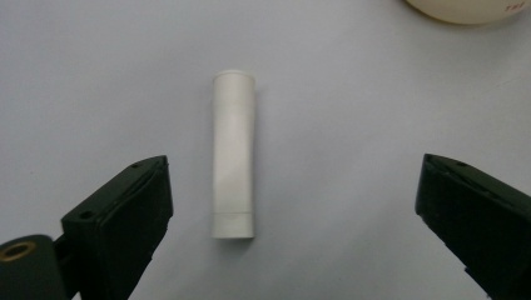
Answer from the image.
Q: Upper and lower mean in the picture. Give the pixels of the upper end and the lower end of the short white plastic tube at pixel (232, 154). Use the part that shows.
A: (234, 70) and (231, 238)
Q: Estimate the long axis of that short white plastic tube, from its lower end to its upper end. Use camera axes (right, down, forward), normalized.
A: (-0.02, -0.96, 0.28)
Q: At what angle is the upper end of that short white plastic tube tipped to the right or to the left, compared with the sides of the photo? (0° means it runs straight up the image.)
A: To the right by 1 degree.
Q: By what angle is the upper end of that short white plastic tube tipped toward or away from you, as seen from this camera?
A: Away from me by 17 degrees.
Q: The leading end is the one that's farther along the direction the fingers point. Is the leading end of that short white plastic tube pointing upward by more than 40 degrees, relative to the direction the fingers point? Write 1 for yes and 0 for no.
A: 1
